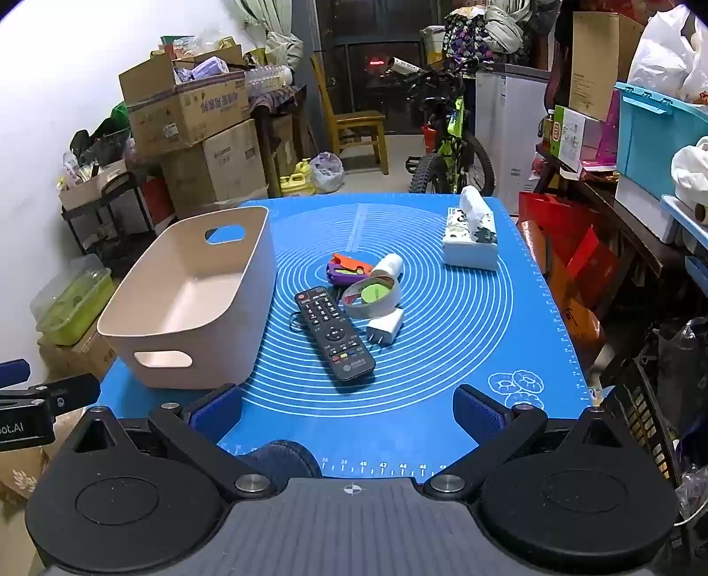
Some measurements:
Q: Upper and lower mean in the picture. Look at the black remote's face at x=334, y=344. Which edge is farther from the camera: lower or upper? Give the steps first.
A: Normal (right, down, forward): x=-0.06, y=-0.76, z=-0.65
Result: the upper edge
